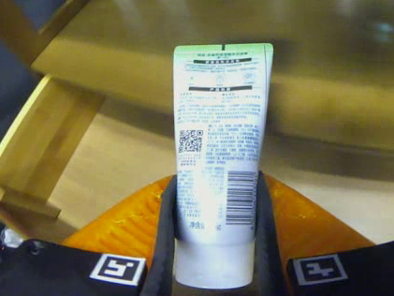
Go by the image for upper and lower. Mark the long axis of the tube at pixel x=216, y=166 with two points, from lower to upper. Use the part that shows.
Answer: x=211, y=288 and x=221, y=41
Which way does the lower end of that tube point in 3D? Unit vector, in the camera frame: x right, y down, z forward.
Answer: x=-0.04, y=0.99, z=0.11
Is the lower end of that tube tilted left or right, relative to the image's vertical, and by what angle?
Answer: 2° left
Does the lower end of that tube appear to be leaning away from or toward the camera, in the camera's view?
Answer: away
